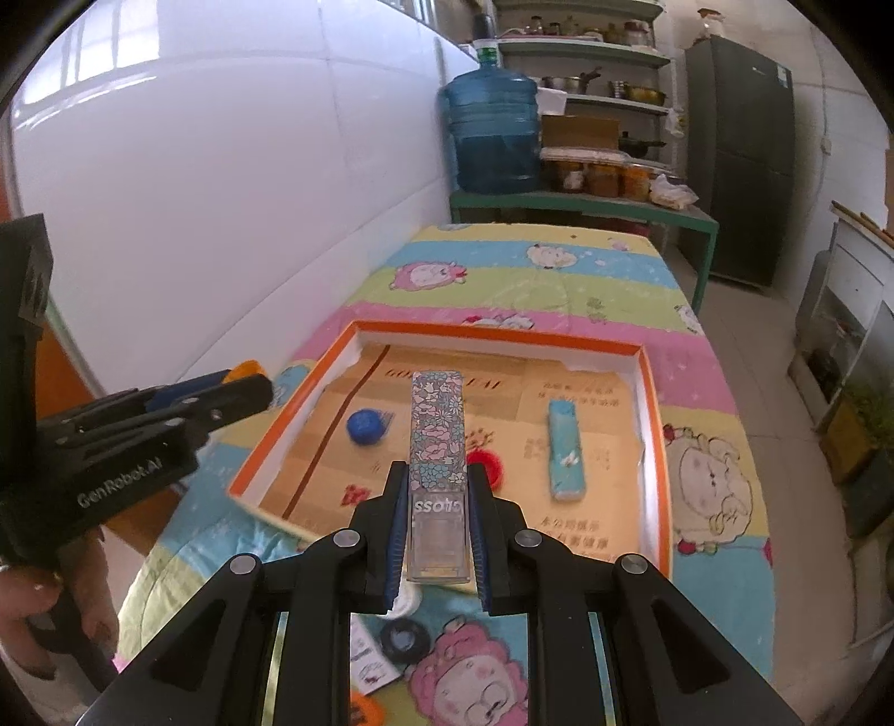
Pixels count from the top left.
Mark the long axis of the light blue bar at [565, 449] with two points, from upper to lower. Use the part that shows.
[561, 398] and [568, 500]
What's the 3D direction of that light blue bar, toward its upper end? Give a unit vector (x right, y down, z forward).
x=0.14, y=-0.68, z=0.72
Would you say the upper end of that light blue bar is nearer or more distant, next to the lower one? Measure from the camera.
More distant
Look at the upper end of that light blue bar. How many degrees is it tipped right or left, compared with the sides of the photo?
4° left
